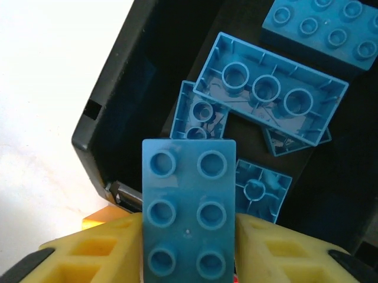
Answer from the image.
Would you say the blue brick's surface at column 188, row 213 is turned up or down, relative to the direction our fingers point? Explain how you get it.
Normal (right, down, forward): x=-0.04, y=0.02, z=-1.00
Fingers: x=0.01, y=-0.45, z=0.89
Result: up
